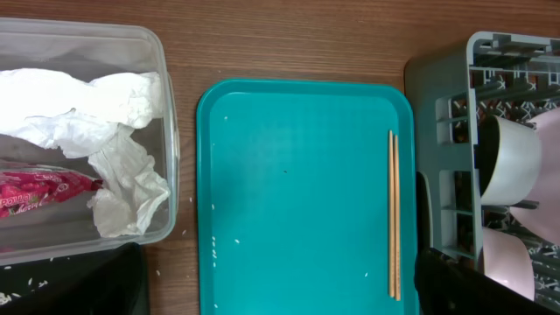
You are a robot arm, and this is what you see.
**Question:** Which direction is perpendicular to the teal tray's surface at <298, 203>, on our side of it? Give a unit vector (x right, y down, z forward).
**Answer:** x=0.24, y=-0.04, z=-0.97

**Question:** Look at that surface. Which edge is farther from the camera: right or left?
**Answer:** Right.

